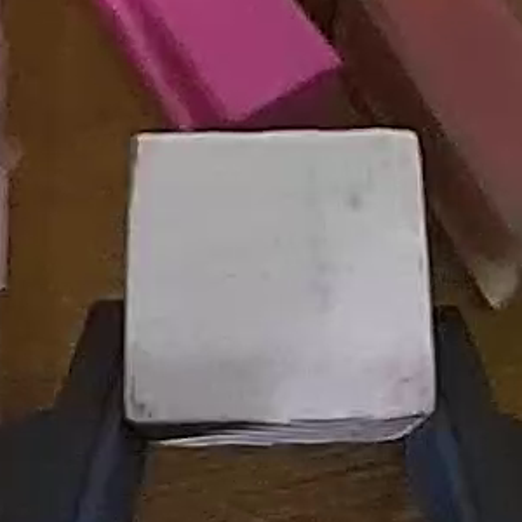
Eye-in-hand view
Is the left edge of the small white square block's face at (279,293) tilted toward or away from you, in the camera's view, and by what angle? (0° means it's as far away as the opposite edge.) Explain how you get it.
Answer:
Normal (right, down, forward): (-0.04, -0.27, -0.96)
Result: away from me by 1°
